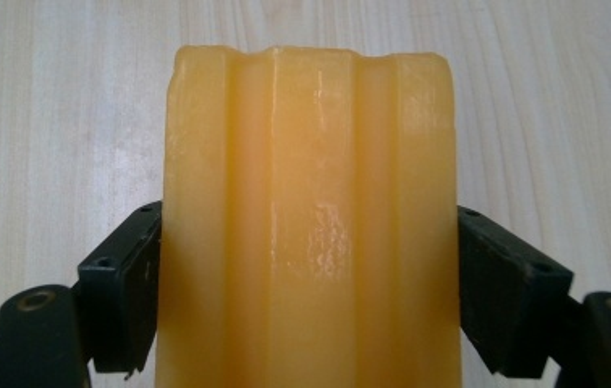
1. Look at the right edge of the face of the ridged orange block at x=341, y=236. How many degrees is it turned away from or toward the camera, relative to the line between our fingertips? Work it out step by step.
Normal (right, down, forward): [0.16, -0.11, -0.98]
Line between the fingertips: [0.99, 0.01, 0.11]
Result: 3 deg away
